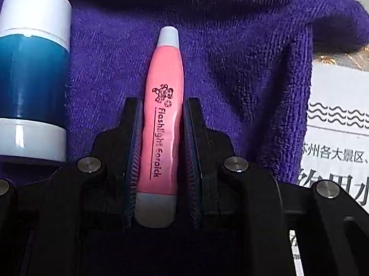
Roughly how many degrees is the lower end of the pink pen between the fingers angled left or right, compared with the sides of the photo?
3 degrees left
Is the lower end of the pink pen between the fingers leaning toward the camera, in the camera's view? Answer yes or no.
yes
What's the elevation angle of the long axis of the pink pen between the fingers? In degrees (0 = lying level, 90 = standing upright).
0 degrees
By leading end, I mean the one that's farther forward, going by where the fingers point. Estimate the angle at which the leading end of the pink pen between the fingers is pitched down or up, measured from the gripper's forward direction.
44 degrees up
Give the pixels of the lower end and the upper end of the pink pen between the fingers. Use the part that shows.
(156, 228) and (167, 26)
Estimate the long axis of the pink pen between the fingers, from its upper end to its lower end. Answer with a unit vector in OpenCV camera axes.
[-0.02, 0.98, -0.19]
